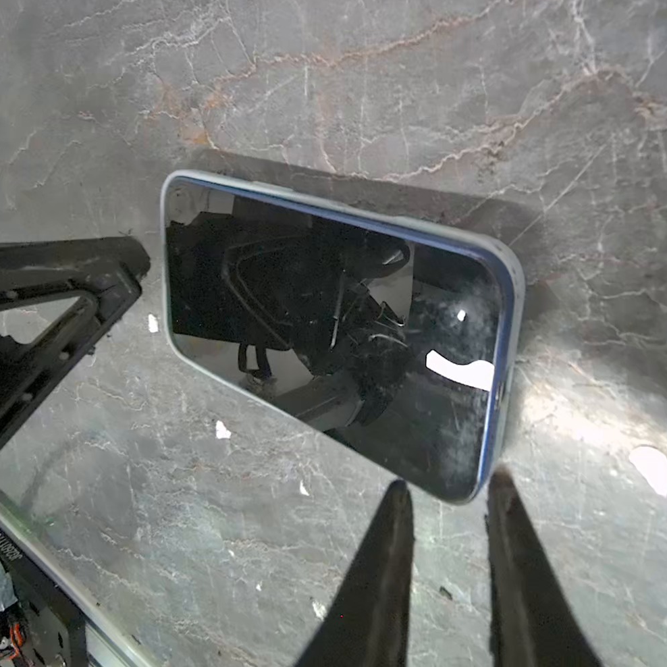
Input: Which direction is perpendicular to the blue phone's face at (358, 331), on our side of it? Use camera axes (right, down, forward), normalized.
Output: (-0.65, 0.31, -0.70)
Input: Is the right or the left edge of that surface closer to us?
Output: Right.
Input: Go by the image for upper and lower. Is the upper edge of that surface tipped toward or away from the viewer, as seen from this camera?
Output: Toward.
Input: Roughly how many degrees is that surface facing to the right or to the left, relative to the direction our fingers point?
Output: 29° left.
